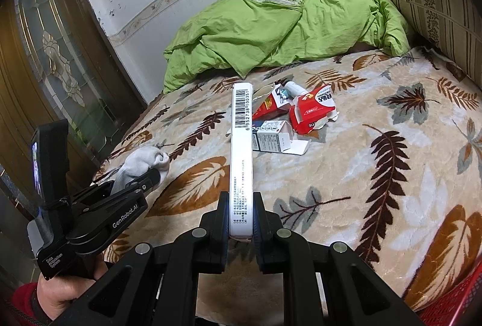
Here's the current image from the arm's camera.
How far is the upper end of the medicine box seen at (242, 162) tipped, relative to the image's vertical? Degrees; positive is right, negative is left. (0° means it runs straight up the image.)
1

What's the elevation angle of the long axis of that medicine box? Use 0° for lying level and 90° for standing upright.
30°

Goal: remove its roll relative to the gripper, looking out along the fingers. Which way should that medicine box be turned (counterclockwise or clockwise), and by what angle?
Turn it counterclockwise by 2°

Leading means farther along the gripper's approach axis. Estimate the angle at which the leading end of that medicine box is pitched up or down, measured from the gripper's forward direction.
Up by 57°

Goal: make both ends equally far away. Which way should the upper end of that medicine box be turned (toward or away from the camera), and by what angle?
Turn it toward the camera by 17°

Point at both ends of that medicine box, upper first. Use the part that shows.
(243, 82) and (240, 241)

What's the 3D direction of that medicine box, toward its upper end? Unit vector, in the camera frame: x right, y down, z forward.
(0.02, -0.97, 0.23)

